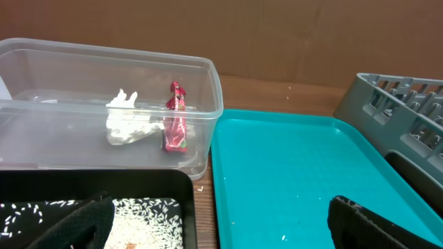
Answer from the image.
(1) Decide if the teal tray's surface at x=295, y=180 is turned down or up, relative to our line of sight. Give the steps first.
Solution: Normal (right, down, forward): x=0.15, y=-0.81, z=-0.57
Result: up
